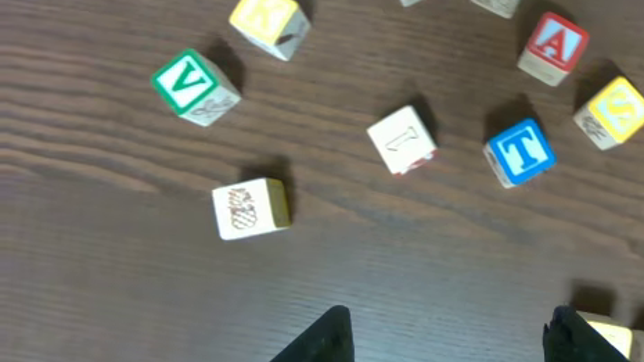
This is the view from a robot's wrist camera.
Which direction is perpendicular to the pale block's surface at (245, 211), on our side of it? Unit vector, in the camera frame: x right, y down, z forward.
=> [-0.24, -0.07, -0.97]
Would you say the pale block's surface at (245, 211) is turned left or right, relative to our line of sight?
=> left
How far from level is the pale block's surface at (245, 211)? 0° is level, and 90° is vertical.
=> 1 degree
